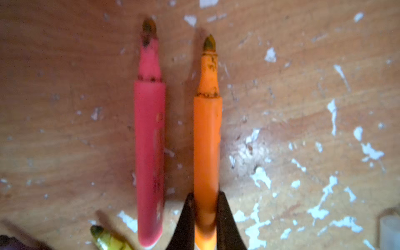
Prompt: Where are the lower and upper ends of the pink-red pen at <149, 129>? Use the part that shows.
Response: <151, 248> and <148, 18>

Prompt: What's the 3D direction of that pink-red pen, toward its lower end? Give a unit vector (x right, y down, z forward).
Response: [-0.08, 0.96, 0.29]

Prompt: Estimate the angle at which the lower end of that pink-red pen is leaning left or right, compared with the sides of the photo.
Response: 1 degree right

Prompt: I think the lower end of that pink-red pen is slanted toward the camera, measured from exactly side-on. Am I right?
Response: No

